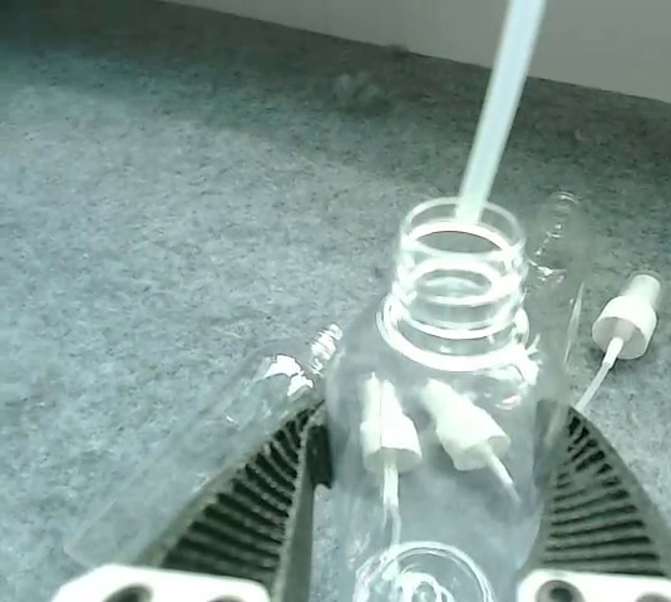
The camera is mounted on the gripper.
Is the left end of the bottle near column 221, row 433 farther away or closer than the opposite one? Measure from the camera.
Closer
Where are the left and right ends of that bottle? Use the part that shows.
column 82, row 567 and column 334, row 323
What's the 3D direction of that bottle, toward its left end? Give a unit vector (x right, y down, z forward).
[-0.64, 0.61, -0.47]
